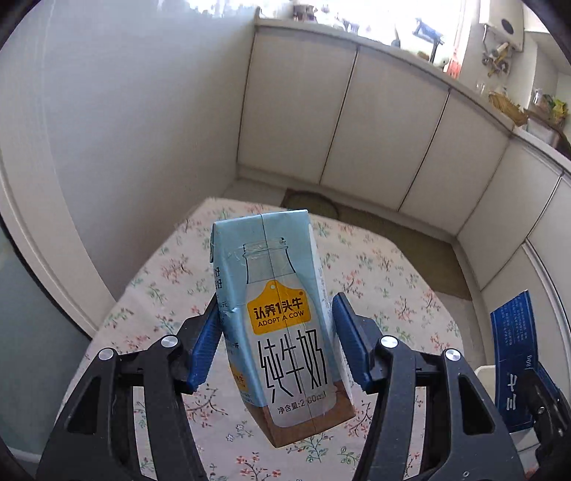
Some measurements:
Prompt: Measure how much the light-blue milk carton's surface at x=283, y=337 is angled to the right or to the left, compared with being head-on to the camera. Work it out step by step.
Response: Normal (right, down, forward): (0.23, -0.27, -0.94)
Result: 13 deg right

